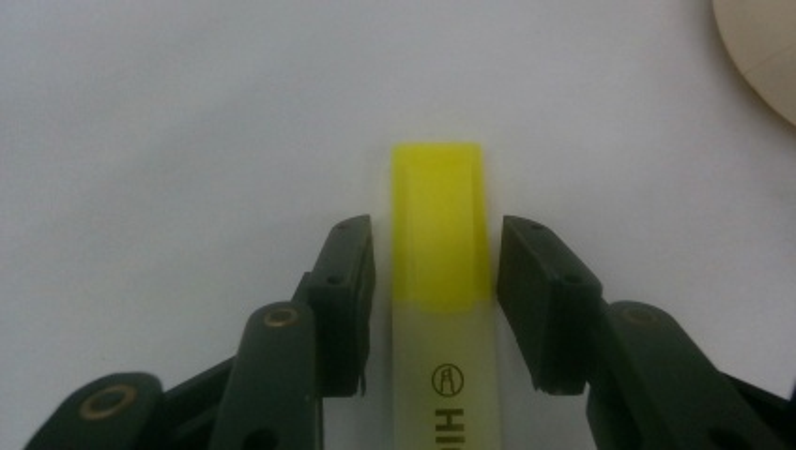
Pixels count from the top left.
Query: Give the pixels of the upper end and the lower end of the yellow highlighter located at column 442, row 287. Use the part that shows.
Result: column 436, row 141 and column 449, row 449
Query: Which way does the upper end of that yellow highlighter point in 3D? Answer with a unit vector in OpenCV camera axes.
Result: [-0.03, -0.99, 0.16]
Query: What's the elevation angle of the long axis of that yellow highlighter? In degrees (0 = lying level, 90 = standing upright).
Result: 1 deg.
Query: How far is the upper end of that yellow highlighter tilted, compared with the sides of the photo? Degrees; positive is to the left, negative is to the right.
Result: 2
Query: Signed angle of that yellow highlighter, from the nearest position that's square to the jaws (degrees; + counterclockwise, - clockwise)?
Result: 2
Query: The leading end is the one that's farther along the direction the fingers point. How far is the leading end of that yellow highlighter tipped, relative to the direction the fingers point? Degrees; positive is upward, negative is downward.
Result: 63
